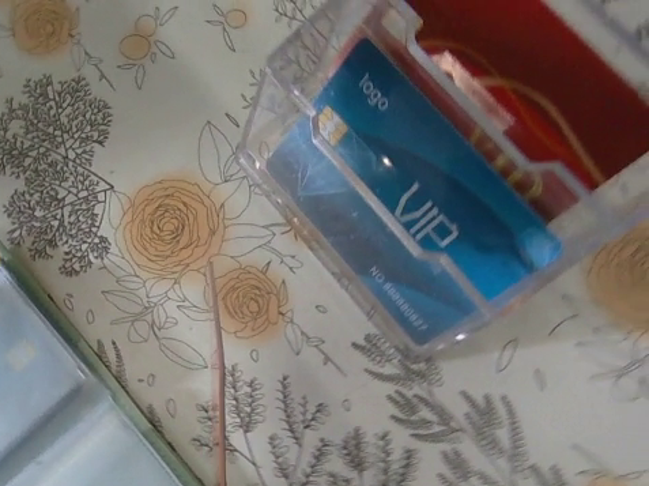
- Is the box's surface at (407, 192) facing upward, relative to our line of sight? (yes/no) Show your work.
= Normal (right, down, forward): (-0.47, 0.21, -0.86)
Result: no
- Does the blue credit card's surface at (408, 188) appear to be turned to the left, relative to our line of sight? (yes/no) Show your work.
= Normal (right, down, forward): (-0.47, 0.22, -0.86)
Result: yes
